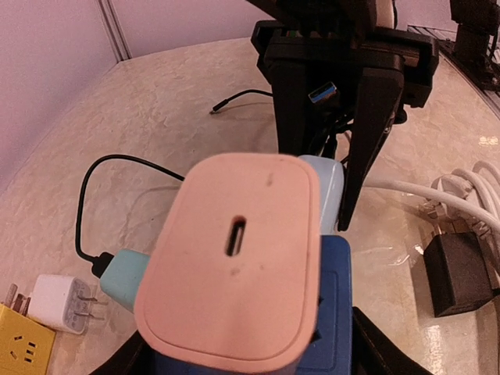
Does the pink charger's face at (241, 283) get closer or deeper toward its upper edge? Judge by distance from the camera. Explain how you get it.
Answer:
Normal (right, down, forward): [-0.14, -0.59, -0.80]
Result: deeper
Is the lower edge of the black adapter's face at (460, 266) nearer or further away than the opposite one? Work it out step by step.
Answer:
Normal (right, down, forward): [-0.15, -0.66, -0.73]
Result: nearer
